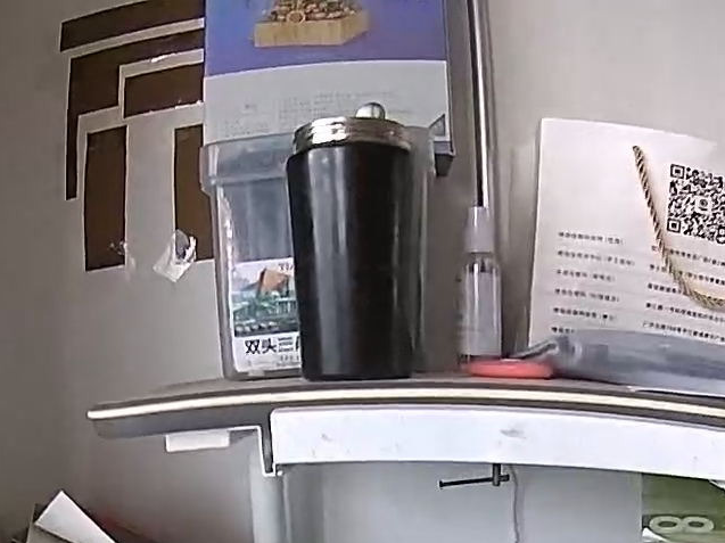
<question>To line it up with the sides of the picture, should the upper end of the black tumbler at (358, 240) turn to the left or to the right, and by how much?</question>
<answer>Turn it right by 2°</answer>
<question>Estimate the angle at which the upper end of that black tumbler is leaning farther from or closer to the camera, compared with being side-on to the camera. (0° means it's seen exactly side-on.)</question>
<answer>Farther by 6°</answer>
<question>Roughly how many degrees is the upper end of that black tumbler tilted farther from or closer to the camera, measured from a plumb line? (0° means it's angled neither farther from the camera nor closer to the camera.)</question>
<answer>Closer by 3°</answer>
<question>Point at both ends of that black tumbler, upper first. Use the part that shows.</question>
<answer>(353, 104) and (364, 379)</answer>
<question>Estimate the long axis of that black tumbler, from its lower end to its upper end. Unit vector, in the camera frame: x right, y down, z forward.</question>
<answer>x=-0.04, y=-1.00, z=0.06</answer>
